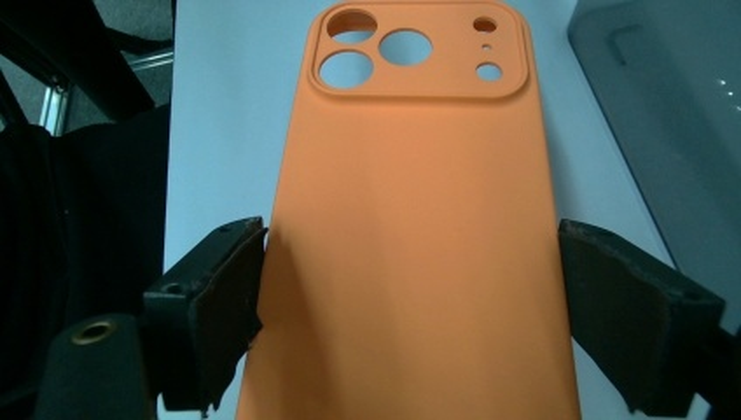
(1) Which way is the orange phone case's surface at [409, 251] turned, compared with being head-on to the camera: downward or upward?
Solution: Upward
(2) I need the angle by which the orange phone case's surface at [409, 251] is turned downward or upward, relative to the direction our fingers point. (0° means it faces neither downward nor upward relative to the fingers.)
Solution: Upward by 40°
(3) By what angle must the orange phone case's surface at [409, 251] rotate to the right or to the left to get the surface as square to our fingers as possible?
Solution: Turn it to the right by 5°
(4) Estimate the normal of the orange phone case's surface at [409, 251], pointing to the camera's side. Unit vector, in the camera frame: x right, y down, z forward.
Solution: [-0.06, -0.38, -0.92]
